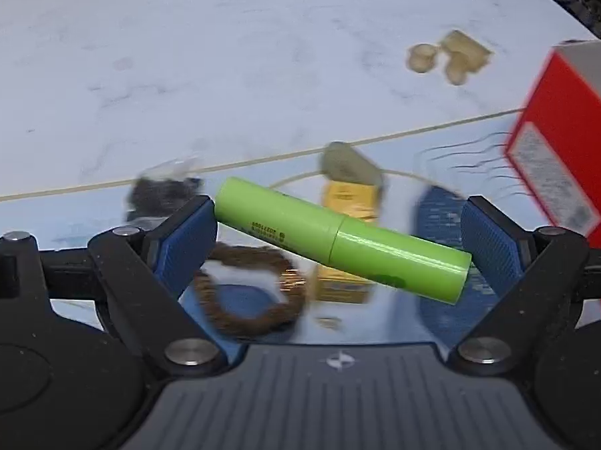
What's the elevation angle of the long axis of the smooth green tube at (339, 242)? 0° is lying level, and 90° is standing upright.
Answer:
7°
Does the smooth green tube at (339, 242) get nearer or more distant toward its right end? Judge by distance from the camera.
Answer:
nearer
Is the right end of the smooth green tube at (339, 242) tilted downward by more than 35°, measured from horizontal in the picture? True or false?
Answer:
false
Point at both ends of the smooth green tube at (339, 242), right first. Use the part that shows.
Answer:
(465, 282) and (215, 195)
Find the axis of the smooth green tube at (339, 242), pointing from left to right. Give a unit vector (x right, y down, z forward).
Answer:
[0.91, 0.33, -0.25]
